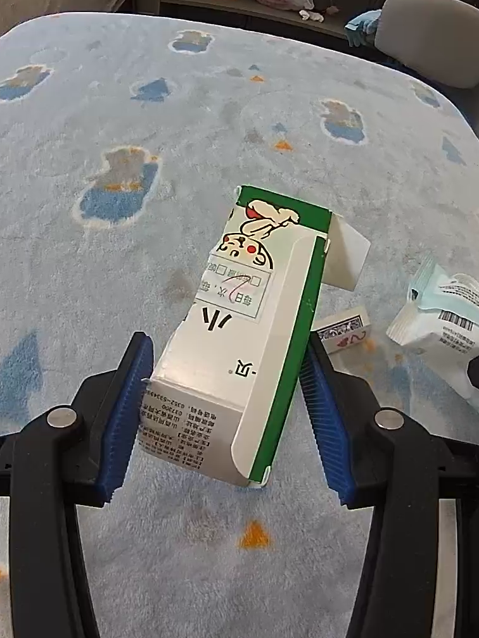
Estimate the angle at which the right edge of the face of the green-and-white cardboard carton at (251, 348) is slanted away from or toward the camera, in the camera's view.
away by 5 degrees
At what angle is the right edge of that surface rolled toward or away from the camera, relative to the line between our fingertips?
away by 1 degree
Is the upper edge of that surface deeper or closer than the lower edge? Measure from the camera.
deeper
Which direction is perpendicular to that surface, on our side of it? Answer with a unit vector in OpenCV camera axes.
x=0.06, y=-0.44, z=-0.90
